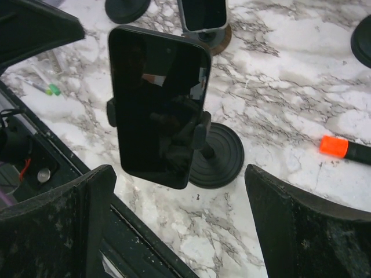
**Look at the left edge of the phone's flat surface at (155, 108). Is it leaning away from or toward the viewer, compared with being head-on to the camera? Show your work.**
Normal (right, down, forward): [-0.26, 0.60, -0.76]
Result: Away.

